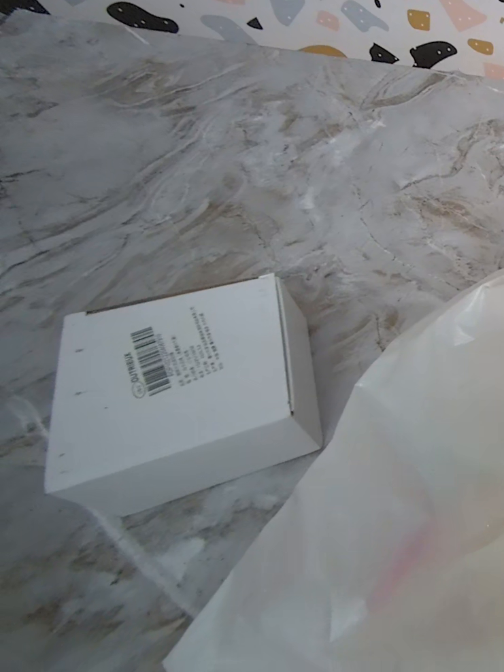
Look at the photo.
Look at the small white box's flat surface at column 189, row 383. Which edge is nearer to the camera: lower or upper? lower
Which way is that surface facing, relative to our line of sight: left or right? left
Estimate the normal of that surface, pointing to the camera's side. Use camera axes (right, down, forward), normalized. (-0.35, -0.48, -0.80)
